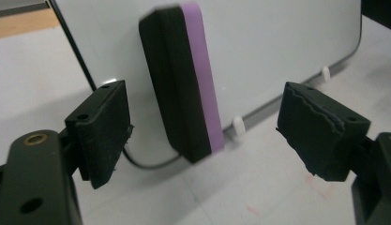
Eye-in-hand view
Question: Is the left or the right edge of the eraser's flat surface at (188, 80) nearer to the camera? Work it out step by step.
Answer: Normal (right, down, forward): (0.41, 0.18, -0.90)
Result: the left edge

